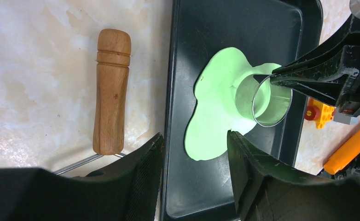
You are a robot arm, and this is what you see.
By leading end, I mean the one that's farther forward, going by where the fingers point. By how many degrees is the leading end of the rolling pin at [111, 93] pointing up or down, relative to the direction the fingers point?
up by 48 deg
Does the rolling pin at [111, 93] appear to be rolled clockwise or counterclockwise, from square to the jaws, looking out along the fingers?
clockwise
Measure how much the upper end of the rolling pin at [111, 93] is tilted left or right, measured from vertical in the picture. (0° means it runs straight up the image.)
right by 5 deg
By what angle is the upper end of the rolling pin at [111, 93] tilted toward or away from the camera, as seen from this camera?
toward by 6 deg
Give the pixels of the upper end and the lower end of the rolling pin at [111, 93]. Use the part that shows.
[117, 30] and [106, 154]
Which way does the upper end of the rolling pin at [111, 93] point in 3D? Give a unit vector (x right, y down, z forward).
(0.13, -0.98, -0.15)
